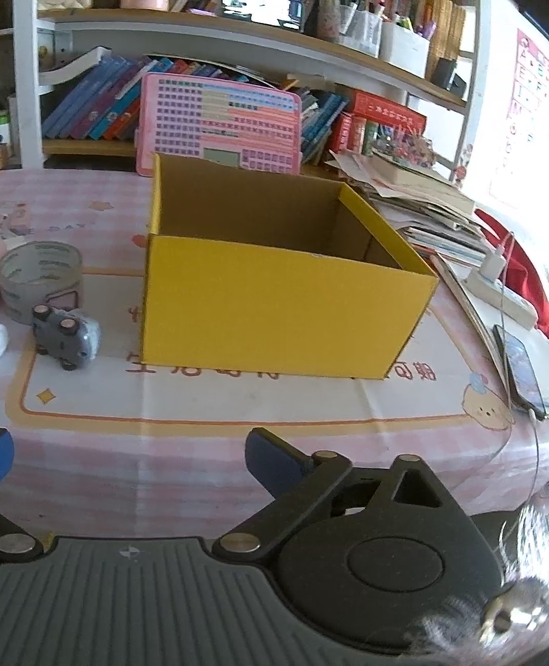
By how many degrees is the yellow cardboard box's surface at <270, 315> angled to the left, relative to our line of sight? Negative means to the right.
-15
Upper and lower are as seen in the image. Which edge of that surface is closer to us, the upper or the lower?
the upper edge
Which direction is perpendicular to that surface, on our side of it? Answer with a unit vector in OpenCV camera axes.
x=0.20, y=0.67, z=-0.71
